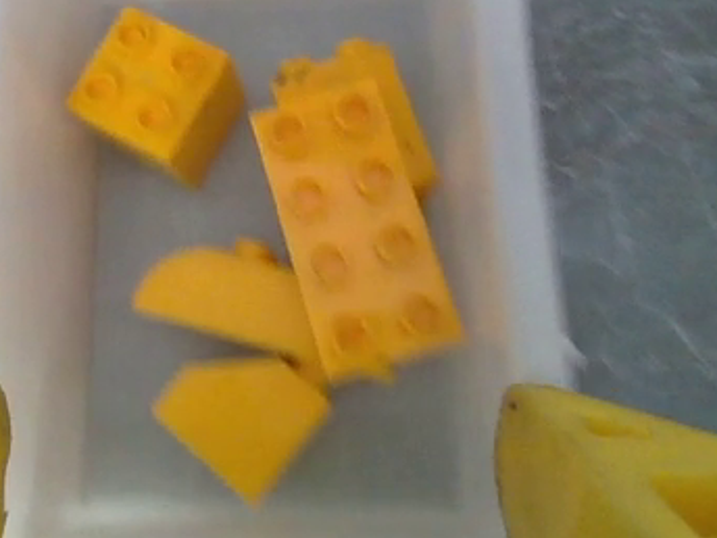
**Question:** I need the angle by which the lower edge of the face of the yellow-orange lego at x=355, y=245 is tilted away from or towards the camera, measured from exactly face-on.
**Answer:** towards by 8°

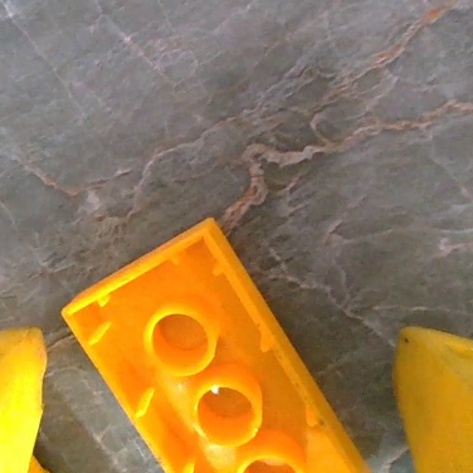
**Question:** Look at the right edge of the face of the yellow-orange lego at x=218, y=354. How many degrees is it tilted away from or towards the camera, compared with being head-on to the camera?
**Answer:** towards by 8°

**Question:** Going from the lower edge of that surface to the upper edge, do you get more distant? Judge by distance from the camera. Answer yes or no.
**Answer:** no

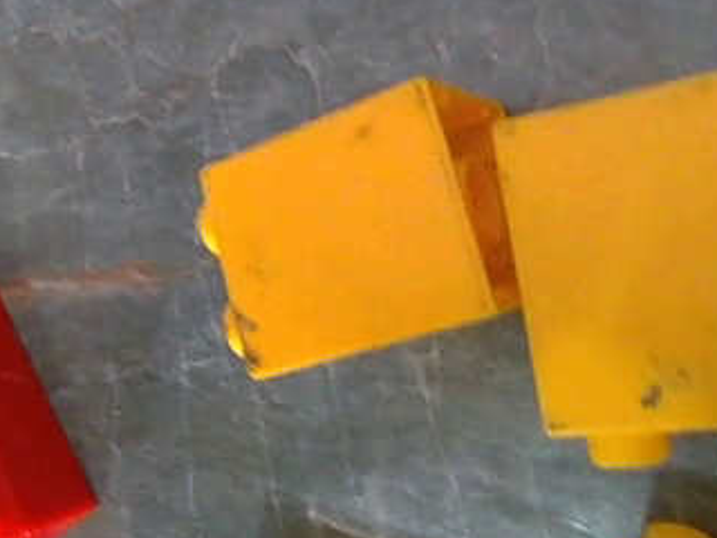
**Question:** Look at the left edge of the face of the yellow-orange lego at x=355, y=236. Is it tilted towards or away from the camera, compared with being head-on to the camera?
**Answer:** away

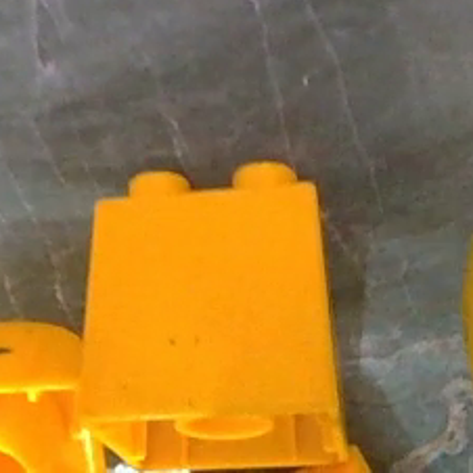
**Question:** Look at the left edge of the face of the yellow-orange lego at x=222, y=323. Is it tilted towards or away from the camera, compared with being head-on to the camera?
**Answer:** away

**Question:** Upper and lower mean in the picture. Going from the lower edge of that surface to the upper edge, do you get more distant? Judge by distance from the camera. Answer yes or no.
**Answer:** yes

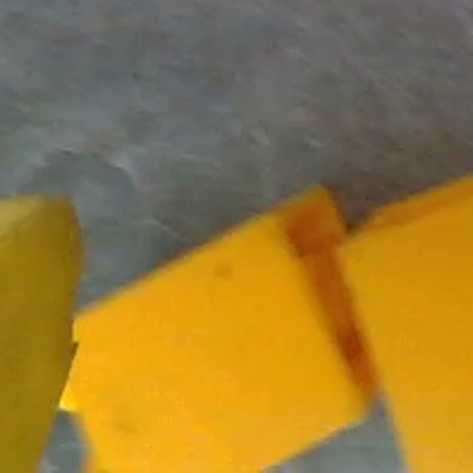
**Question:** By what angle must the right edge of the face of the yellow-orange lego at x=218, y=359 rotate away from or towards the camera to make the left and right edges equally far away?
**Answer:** turn it away from the camera by 20°

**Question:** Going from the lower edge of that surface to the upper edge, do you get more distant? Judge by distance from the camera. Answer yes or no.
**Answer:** no

